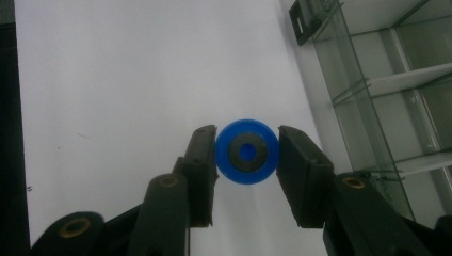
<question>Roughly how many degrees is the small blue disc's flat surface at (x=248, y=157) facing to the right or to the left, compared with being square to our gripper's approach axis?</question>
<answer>1° left</answer>
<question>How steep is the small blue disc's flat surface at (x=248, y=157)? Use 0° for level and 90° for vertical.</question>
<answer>16°</answer>
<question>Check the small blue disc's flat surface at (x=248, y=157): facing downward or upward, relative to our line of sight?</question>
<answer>down</answer>
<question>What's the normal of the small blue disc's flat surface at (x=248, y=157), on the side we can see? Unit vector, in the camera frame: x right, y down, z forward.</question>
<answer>[-0.01, 0.09, -1.00]</answer>
